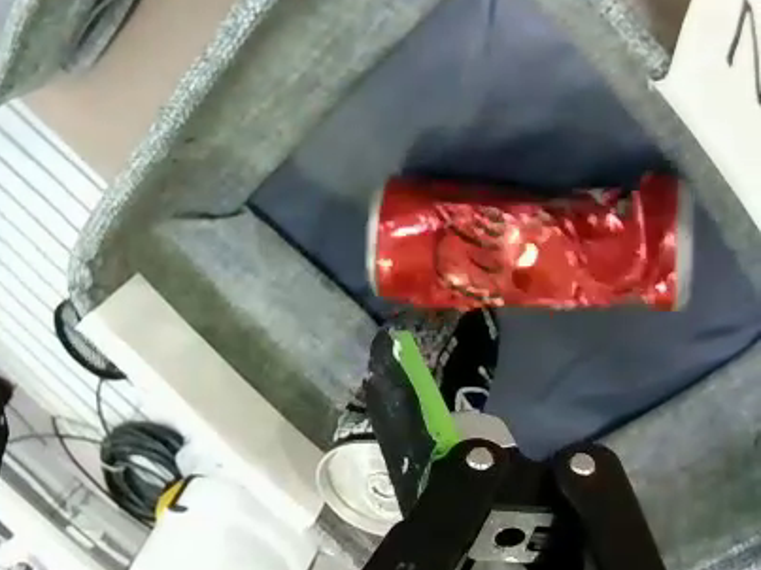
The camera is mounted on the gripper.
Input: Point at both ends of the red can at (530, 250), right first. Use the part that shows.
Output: (691, 247) and (367, 250)
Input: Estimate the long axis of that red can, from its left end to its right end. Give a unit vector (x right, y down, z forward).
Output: (0.99, 0.02, -0.16)
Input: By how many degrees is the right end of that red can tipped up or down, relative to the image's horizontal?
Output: 0°
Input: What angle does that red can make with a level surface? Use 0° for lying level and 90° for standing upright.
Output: 5°
